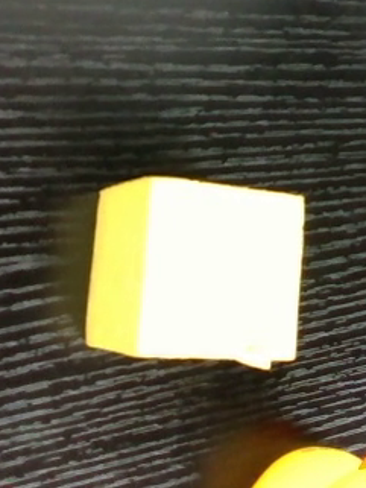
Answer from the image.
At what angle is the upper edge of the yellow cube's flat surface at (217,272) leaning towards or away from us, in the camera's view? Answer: 3° away
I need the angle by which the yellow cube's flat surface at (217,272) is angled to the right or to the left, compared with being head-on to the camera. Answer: 22° right
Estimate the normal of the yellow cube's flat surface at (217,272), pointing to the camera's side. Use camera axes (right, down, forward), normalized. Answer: (0.35, -0.07, -0.94)
